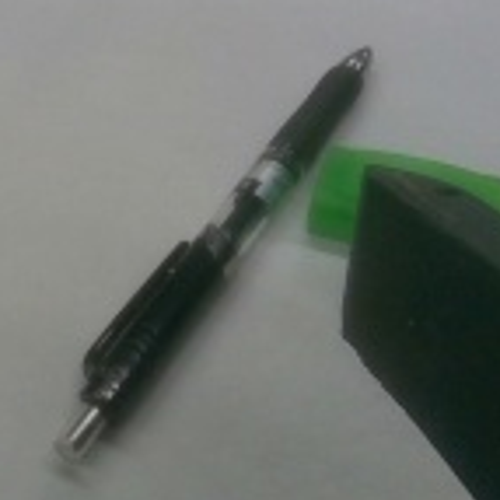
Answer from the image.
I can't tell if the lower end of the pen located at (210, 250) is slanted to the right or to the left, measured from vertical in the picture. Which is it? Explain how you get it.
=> Ends: lower (52, 442); upper (372, 51)
Result: left
